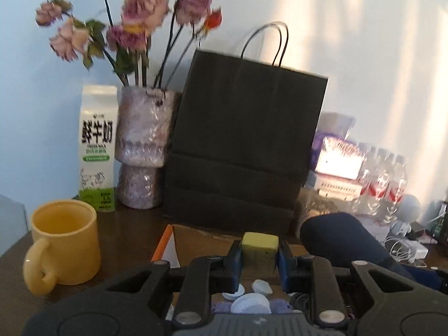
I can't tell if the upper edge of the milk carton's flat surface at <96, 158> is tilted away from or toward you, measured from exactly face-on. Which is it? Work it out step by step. Normal (right, down, forward): (0.56, 0.29, -0.78)
Result: Toward
